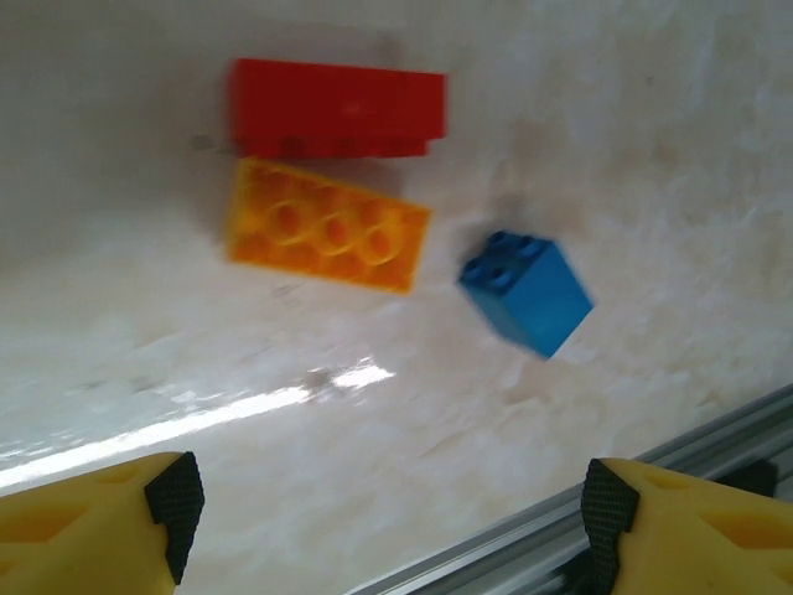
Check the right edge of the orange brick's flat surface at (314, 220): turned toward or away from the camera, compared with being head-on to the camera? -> Away from the camera.
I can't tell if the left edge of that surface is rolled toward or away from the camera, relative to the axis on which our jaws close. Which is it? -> Toward the camera.
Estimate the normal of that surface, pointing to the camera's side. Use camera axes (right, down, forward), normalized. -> (0.45, 0.24, -0.86)
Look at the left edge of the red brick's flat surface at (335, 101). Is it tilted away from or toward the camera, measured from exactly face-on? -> Toward the camera.
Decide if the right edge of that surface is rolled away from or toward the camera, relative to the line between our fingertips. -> Away from the camera.
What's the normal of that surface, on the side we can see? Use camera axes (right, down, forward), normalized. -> (0.43, 0.23, -0.88)
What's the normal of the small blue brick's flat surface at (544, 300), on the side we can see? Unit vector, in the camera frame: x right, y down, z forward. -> (0.43, 0.21, -0.88)
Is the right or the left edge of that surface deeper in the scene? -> The right edge.
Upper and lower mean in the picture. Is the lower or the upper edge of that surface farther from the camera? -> The lower edge.
